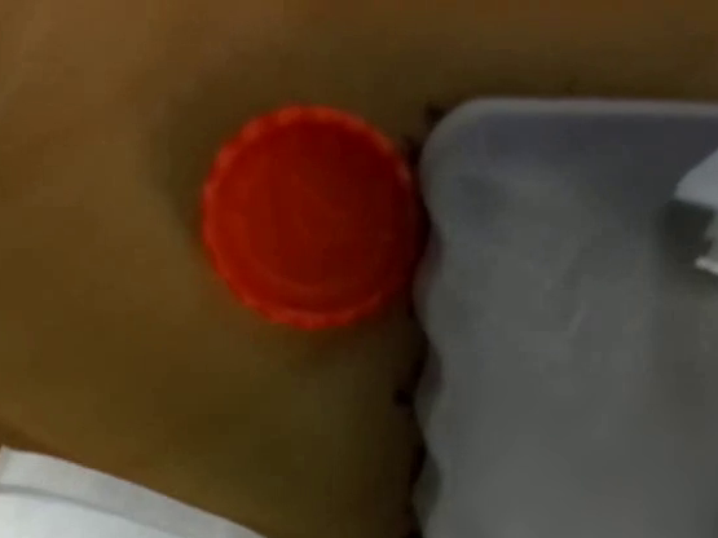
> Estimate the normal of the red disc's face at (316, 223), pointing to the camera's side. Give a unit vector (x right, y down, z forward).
[0.07, 0.32, -0.95]
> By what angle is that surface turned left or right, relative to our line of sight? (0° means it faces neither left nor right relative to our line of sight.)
Right by 2°.
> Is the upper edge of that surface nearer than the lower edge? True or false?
True.
